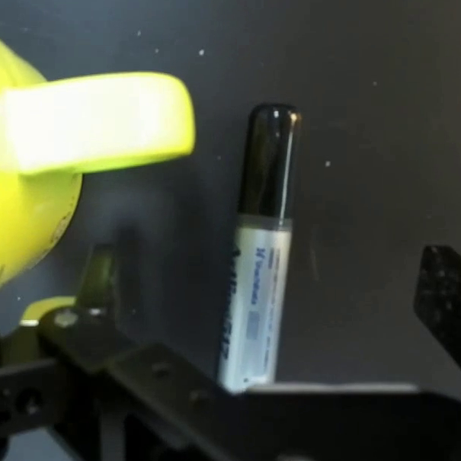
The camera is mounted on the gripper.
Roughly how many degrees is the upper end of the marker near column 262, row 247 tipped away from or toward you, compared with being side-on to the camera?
4° toward.

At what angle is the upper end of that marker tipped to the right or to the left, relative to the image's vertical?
6° right.

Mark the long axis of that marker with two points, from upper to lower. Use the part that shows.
column 276, row 104 and column 247, row 394

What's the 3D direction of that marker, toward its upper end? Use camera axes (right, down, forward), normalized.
(0.10, -0.99, -0.04)

